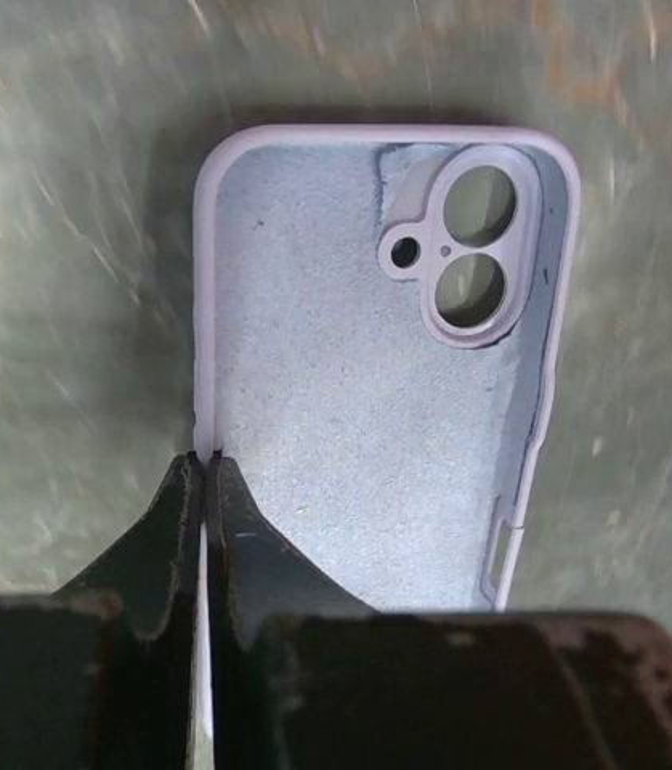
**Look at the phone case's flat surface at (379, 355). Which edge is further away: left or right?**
Right.

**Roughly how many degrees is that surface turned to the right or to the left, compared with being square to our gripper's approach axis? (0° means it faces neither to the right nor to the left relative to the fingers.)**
8 degrees right.

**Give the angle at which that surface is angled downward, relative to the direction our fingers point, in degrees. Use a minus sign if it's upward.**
-28

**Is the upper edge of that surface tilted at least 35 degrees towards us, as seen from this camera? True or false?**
False.

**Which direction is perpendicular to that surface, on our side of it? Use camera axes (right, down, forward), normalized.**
(0.28, 0.37, -0.88)

